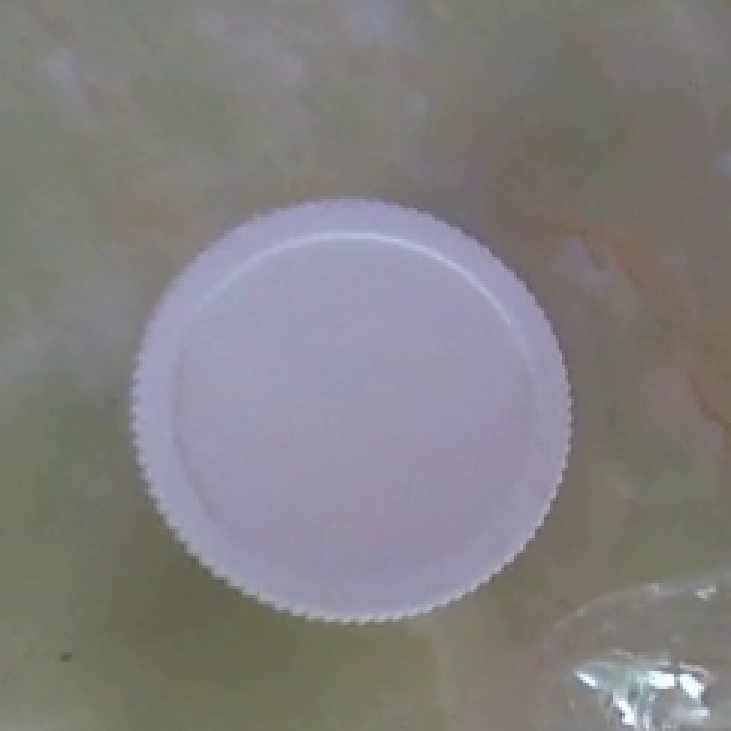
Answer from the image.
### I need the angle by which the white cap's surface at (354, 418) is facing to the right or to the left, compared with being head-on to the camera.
2° to the left

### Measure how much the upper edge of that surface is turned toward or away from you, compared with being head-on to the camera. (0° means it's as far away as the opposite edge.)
0°

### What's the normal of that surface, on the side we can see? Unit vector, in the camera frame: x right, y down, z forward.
x=-0.02, y=-0.04, z=-1.00

